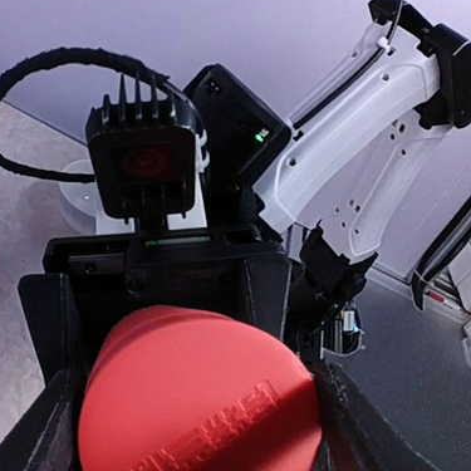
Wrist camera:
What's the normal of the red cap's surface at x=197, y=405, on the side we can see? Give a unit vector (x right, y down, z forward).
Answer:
[0.22, -0.22, -0.95]
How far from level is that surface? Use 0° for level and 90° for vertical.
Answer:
38 degrees
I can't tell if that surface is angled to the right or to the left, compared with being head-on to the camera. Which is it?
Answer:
To the right
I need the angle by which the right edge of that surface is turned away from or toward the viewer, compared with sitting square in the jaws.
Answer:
Away from the viewer by 8 degrees
